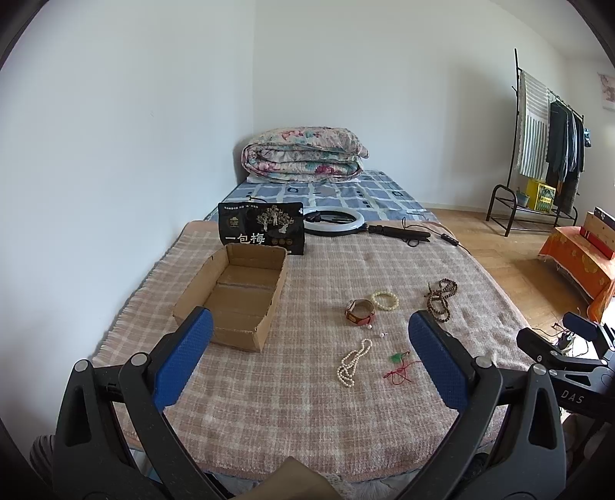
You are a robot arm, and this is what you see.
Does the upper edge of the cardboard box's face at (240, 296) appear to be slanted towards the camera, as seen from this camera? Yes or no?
no
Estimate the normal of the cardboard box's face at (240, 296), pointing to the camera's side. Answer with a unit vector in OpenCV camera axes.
[0.00, -0.85, -0.52]
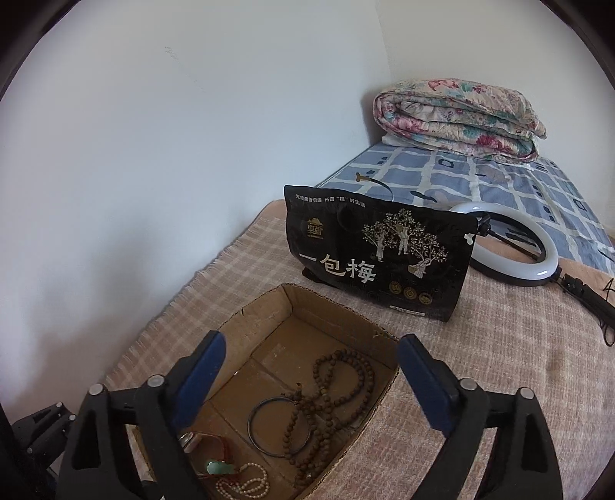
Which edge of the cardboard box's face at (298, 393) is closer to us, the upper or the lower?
lower
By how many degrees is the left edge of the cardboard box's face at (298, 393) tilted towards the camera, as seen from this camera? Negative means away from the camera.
-16
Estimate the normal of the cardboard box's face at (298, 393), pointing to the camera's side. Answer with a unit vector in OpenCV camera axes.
[-0.23, -0.76, -0.61]
